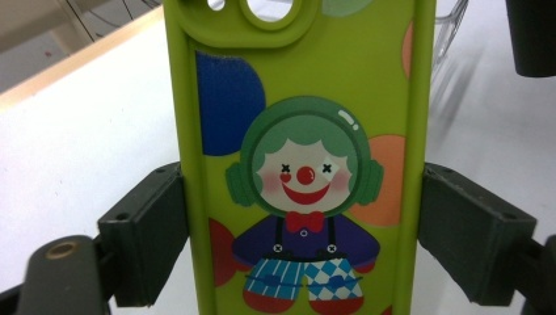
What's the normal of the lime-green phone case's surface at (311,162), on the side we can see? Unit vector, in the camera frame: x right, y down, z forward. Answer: [-0.02, 0.15, -0.99]
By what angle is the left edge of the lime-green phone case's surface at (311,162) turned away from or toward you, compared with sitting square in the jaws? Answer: 1 degree away
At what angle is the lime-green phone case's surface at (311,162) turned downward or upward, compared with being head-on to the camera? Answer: 10 degrees down
